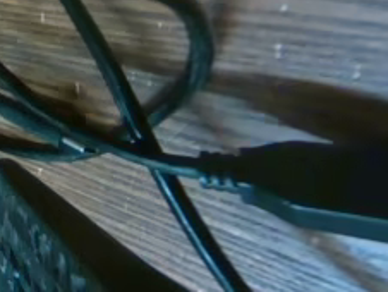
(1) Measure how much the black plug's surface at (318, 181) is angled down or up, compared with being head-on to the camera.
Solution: Up by 27°.
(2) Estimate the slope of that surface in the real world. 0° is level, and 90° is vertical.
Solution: 56°.
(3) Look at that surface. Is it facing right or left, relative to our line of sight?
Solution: Left.
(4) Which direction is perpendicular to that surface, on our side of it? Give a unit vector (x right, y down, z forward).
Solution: (-0.25, -0.48, -0.84)
